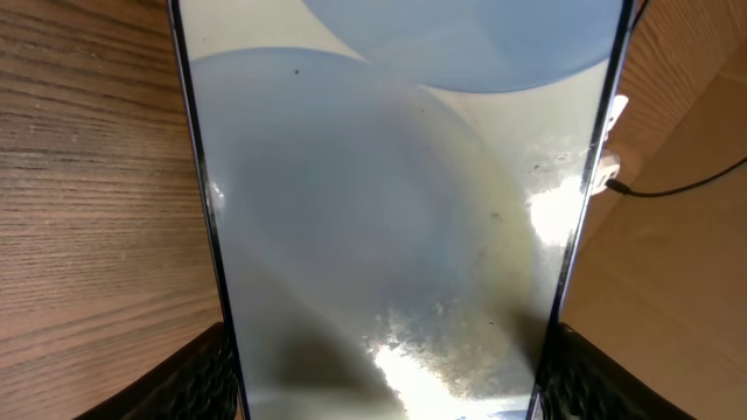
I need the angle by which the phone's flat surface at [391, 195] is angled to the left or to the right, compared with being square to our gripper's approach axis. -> 1 degree to the left
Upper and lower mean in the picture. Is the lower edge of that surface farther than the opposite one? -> Yep
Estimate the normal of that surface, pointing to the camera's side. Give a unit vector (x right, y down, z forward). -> [-0.01, 0.37, -0.93]
